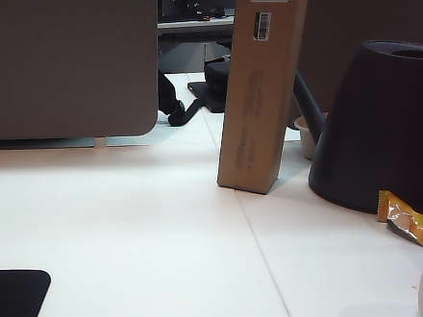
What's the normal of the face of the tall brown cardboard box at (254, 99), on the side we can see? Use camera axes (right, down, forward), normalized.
[-0.34, 0.32, -0.89]
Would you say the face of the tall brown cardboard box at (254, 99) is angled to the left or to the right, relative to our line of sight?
left
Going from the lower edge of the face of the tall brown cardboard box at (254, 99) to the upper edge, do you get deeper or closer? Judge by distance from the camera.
closer
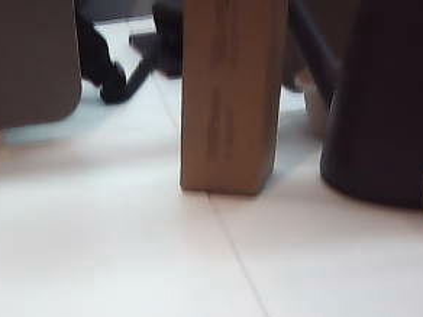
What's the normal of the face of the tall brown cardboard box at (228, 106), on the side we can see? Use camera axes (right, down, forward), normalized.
[-0.27, 0.31, -0.91]
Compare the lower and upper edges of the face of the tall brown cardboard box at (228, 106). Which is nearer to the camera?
upper
